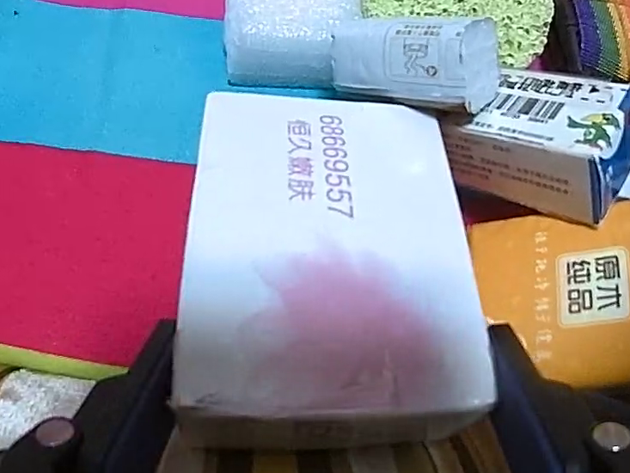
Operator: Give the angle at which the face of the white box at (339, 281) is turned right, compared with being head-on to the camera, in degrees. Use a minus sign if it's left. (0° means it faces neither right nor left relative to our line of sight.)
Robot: 10
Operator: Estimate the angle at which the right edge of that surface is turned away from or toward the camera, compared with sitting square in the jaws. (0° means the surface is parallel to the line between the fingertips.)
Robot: 8 deg away from the camera
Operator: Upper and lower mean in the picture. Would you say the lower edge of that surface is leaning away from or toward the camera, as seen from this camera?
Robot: toward the camera
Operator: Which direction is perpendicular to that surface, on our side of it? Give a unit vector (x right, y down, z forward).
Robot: [0.12, -0.60, -0.79]
